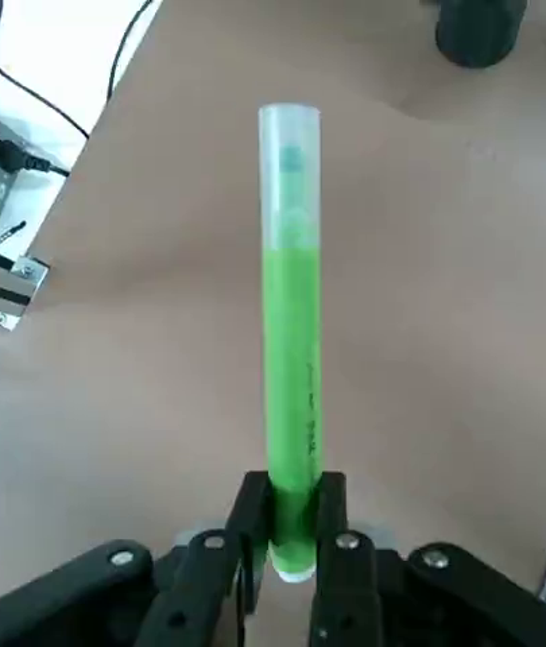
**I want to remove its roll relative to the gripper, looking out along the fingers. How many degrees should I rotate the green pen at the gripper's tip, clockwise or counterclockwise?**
0 degrees

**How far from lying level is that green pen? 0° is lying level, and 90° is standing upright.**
18 degrees

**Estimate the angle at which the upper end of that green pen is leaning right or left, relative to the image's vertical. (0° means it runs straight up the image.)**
1 degree left

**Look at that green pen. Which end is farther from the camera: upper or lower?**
lower

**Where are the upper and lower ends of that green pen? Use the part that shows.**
(288,104) and (296,581)

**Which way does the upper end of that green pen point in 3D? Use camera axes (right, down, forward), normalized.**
x=-0.02, y=-0.99, z=-0.14

